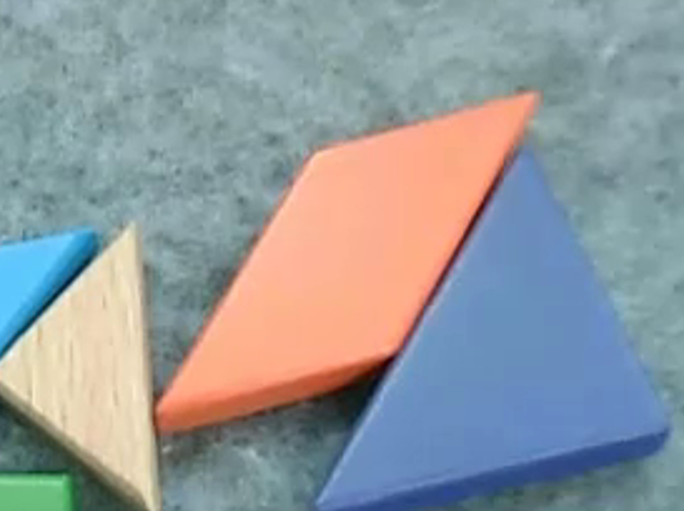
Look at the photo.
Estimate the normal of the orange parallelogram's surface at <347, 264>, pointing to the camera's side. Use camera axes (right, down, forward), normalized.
[0.08, -0.49, -0.87]
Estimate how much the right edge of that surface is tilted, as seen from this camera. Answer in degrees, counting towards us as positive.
-6
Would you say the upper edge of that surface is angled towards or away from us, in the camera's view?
away
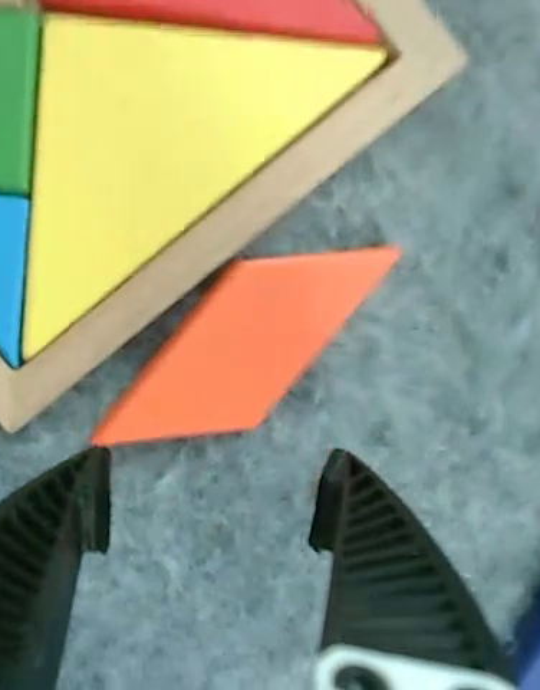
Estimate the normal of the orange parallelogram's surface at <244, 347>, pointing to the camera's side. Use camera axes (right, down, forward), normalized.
[0.23, 0.17, -0.96]
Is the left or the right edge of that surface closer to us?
left
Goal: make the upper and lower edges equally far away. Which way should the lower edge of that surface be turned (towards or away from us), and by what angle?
turn it towards us by 10°
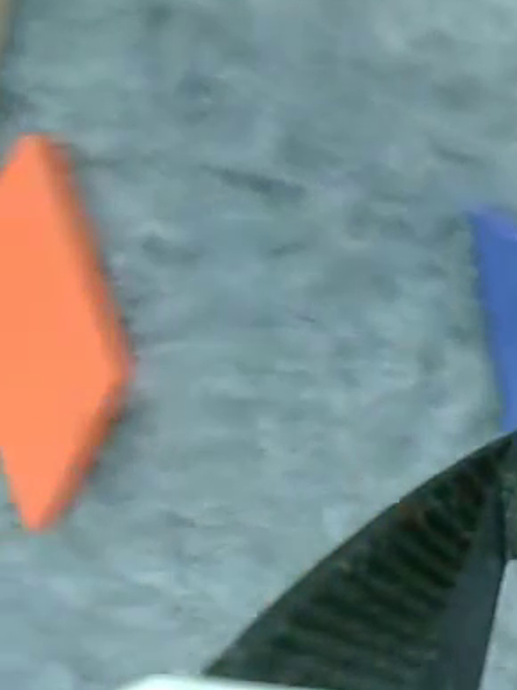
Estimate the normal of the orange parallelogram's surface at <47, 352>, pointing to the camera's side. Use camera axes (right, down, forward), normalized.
[-0.38, 0.13, -0.91]
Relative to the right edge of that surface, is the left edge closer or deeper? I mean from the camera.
deeper
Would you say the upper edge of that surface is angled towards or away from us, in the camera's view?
towards
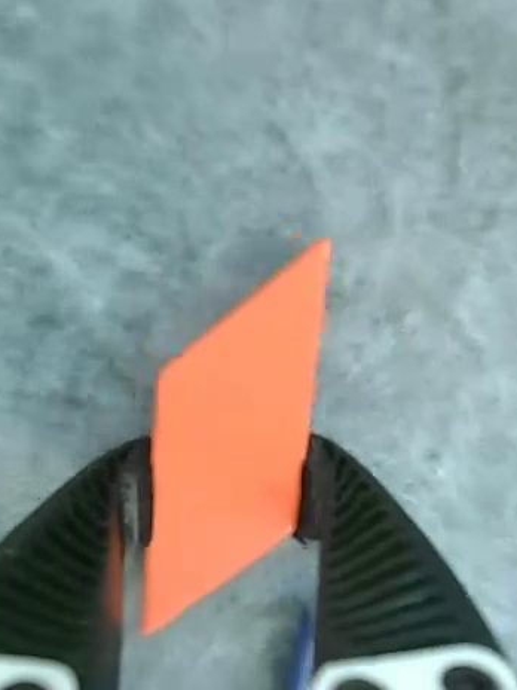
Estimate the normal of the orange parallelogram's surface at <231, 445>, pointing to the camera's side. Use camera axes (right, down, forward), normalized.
[0.07, 0.32, -0.95]
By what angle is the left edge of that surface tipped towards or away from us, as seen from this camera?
towards by 2°
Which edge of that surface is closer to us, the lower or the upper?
upper
